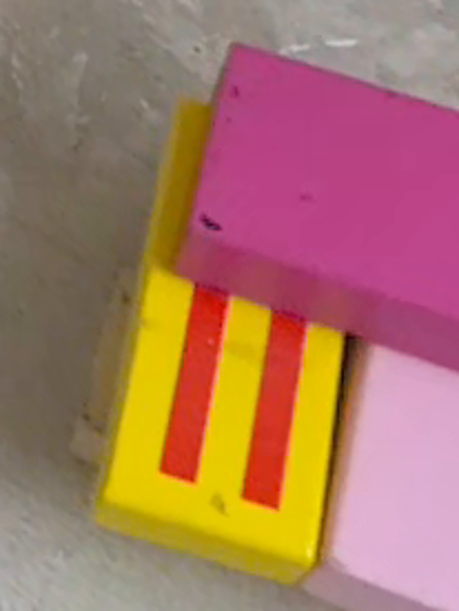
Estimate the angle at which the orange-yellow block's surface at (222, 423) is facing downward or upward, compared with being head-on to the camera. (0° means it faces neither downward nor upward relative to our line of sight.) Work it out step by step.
Normal (right, down, forward): x=0.21, y=-0.31, z=-0.93
Result: Up by 15°
